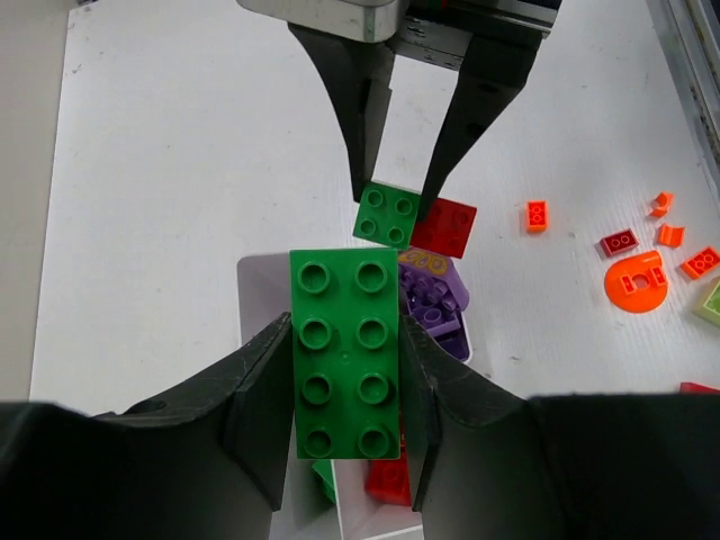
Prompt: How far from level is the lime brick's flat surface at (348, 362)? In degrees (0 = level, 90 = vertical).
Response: 17 deg

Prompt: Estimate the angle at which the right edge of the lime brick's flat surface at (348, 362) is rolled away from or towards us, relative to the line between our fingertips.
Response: towards by 3 deg

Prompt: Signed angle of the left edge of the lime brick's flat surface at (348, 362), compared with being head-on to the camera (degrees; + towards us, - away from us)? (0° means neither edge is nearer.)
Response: -5

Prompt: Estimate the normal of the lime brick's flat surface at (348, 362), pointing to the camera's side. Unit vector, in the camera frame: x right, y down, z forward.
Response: (-0.06, -0.03, -1.00)

